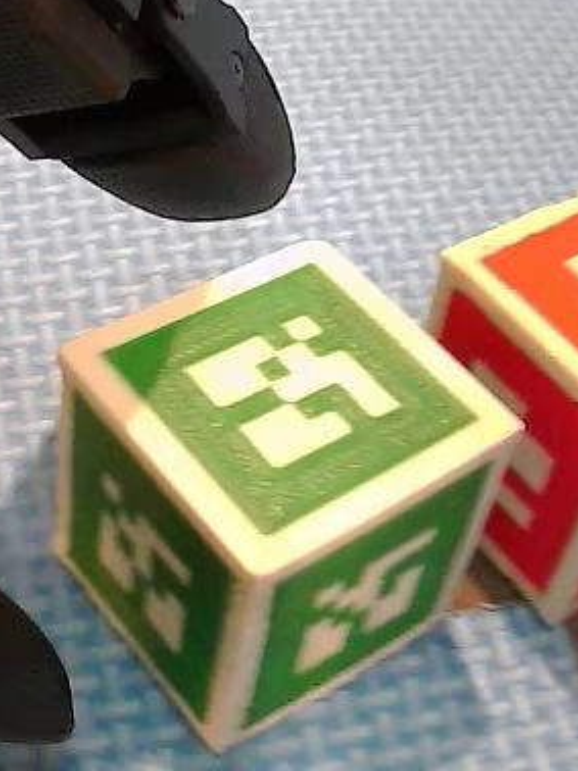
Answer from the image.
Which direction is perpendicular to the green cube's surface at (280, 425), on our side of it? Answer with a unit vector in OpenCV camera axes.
(0.15, -0.67, -0.73)
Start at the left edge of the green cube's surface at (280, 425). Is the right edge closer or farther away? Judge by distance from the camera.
Farther away
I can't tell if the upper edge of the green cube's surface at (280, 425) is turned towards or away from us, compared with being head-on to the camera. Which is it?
Away from us
